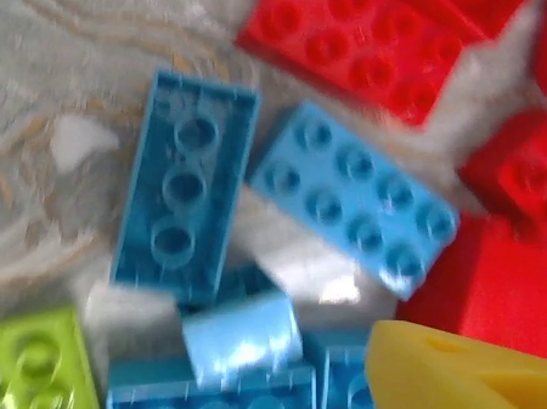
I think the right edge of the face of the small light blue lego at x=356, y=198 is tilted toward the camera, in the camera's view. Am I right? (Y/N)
N

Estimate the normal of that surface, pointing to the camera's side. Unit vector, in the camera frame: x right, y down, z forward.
x=0.30, y=0.16, z=-0.94

